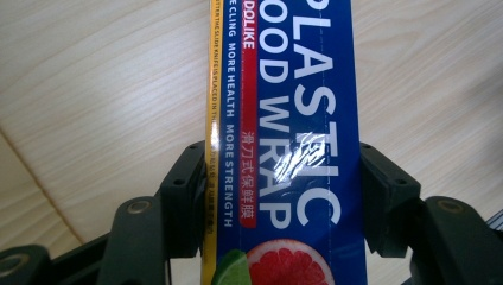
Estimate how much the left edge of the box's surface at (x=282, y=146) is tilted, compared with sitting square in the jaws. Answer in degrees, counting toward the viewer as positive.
4
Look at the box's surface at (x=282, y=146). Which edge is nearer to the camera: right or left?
Left.
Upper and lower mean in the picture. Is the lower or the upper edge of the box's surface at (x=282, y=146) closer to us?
Lower.
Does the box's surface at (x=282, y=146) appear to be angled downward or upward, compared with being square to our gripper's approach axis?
Up.
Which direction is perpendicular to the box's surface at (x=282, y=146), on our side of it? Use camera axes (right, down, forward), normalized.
(0.08, -0.20, -0.98)
